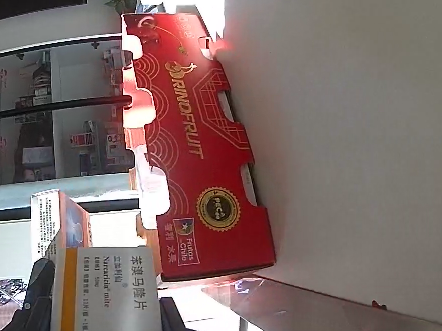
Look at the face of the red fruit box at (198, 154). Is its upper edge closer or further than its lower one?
Further.
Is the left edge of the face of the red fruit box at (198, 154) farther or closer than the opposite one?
Closer.
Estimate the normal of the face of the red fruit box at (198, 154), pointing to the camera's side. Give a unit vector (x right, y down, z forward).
[0.34, -0.44, -0.83]
